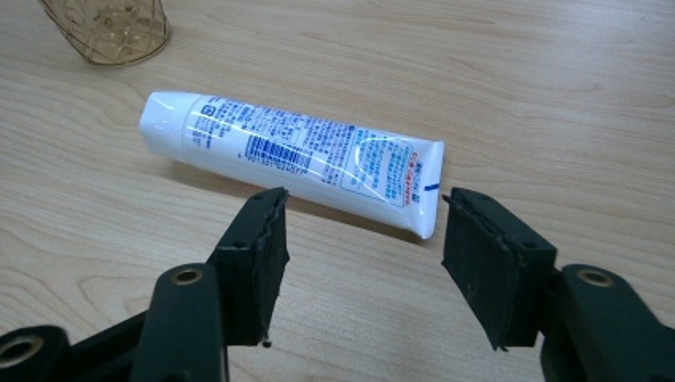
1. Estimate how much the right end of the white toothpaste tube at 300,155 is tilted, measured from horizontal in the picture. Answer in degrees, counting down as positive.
15
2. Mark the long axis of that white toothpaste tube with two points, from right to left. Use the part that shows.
443,193 and 142,113
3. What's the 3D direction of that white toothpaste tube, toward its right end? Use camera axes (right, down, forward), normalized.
(0.97, 0.26, 0.02)
